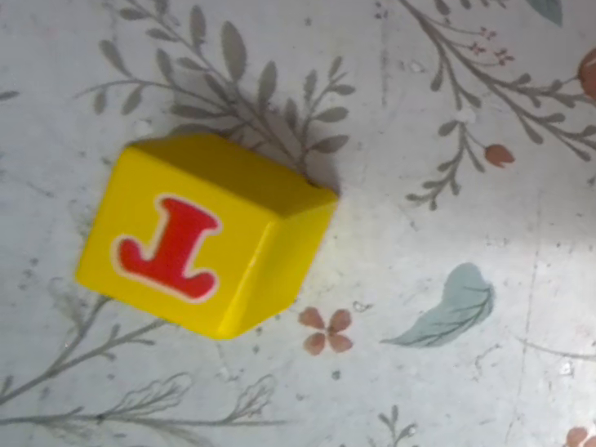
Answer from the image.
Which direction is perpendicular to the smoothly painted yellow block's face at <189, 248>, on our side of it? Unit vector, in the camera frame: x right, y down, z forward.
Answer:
(-0.55, 0.23, -0.80)
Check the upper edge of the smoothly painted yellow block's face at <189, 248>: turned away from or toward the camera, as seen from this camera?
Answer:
toward the camera
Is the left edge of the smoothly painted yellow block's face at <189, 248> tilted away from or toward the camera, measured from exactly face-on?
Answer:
away from the camera
